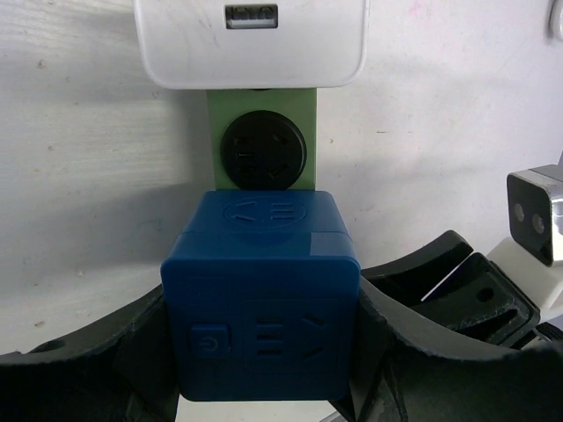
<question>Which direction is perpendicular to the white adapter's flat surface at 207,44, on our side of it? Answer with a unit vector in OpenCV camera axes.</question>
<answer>[0.14, 0.39, -0.91]</answer>
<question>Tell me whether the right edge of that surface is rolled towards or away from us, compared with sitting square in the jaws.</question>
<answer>Away from us</answer>
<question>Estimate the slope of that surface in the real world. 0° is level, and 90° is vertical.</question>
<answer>26°</answer>
